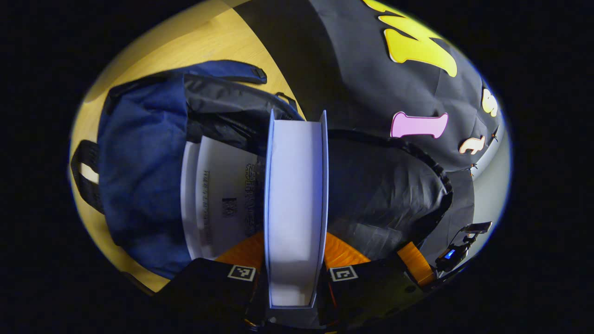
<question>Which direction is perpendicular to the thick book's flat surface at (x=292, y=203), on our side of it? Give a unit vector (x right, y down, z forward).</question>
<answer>(0.02, -0.14, -0.99)</answer>
